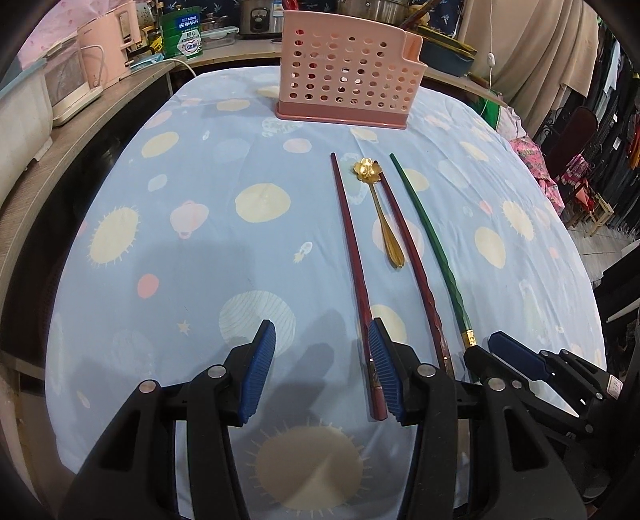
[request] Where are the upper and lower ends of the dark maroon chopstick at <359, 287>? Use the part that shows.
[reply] <333, 153> and <378, 421>
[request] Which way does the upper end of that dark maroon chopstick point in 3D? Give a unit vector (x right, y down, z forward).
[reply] x=-0.09, y=-0.86, z=0.50
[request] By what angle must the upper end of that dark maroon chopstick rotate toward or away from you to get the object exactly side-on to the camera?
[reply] Turn it 31 degrees toward me
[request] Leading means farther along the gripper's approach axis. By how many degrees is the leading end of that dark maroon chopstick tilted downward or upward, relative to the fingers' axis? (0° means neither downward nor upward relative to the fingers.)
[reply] 45 degrees up
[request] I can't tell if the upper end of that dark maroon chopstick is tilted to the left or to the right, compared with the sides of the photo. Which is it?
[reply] Left
